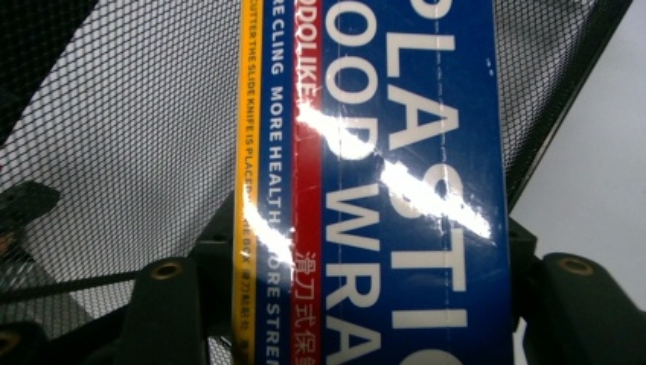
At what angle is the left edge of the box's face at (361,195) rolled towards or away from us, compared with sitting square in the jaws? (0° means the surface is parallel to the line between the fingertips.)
away by 1°
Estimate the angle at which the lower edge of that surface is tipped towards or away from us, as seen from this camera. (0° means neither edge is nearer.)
towards by 3°
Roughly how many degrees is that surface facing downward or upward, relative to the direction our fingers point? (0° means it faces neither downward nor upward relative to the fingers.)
up by 23°
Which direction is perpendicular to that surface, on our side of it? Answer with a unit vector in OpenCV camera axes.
(0.00, -0.09, -1.00)
